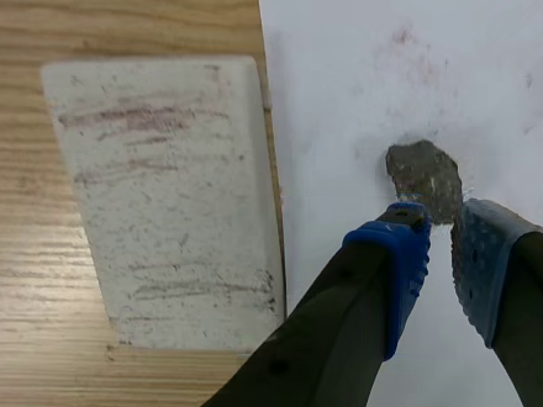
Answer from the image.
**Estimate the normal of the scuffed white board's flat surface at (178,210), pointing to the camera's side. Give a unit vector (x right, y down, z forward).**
[-0.27, 0.35, -0.90]

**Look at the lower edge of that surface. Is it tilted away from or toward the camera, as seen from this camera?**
Away.

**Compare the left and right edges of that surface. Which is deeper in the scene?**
Left.

